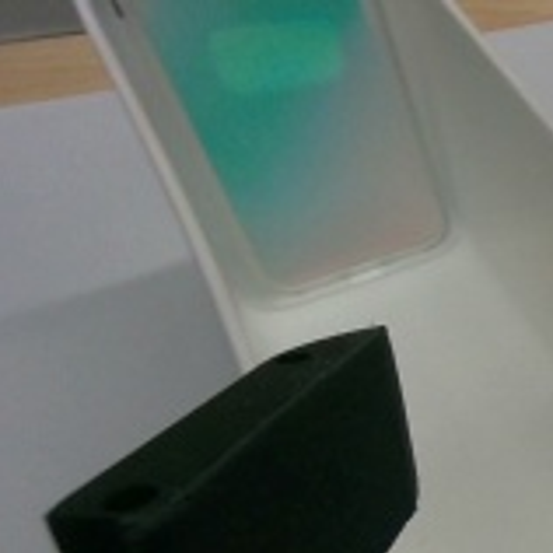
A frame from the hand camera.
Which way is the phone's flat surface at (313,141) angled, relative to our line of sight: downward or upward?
Down
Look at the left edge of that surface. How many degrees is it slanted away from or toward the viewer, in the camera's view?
Toward by 5°
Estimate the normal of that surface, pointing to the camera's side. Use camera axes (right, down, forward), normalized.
[0.05, 0.33, -0.94]
